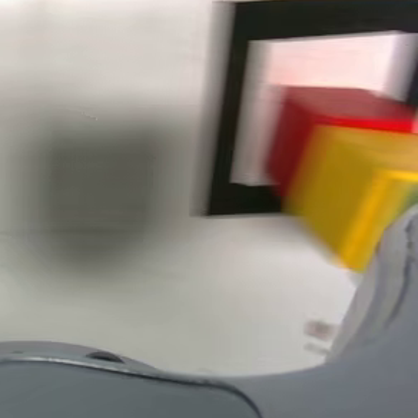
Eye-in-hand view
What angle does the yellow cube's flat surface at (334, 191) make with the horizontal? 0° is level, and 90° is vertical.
87 degrees

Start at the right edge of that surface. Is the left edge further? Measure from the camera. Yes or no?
yes

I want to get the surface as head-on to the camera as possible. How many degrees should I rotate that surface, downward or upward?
turn it 5 degrees downward

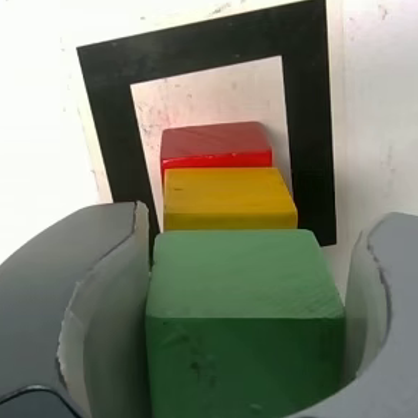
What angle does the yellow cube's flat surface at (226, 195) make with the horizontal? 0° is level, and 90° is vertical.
87 degrees

